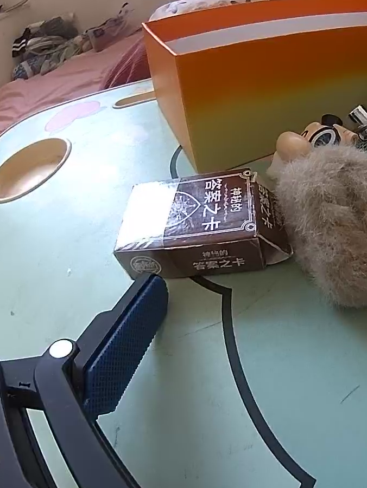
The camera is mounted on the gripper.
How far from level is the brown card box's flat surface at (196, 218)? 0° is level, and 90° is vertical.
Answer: 7 deg
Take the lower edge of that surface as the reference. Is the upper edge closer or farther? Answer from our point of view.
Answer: farther
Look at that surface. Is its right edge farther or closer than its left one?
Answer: closer
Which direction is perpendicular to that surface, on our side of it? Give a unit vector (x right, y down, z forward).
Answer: x=-0.33, y=-0.59, z=-0.74
